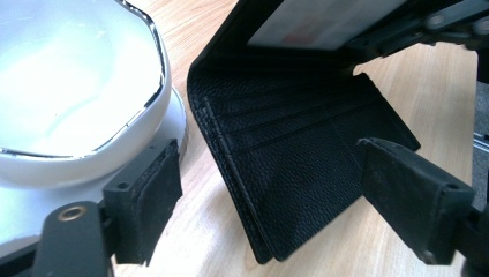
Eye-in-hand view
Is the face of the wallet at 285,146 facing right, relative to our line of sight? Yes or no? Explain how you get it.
Normal (right, down, forward): (0.43, -0.36, -0.82)
Result: yes
